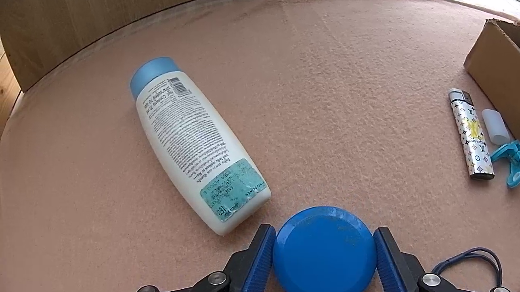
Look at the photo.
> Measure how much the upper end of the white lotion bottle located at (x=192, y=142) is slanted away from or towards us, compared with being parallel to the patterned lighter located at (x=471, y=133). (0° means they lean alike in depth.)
13° away.
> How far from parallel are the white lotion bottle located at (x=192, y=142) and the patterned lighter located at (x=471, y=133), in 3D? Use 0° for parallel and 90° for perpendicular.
47°.
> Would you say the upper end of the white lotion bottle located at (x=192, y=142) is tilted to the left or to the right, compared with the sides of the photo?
Left.
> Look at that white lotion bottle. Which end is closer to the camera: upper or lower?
Lower.
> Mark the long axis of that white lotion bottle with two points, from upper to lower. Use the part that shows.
(x=147, y=62) and (x=246, y=218)
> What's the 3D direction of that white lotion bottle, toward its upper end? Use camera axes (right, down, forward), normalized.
x=-0.59, y=-0.68, z=0.43
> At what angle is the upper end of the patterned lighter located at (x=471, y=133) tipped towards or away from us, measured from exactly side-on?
33° away.
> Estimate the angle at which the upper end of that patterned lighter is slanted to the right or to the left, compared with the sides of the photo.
15° left.
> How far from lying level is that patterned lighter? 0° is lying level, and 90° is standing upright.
0°.
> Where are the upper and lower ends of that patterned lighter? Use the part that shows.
(x=456, y=87) and (x=482, y=181)
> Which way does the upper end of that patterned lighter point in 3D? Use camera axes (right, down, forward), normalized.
x=0.19, y=-0.85, z=0.49
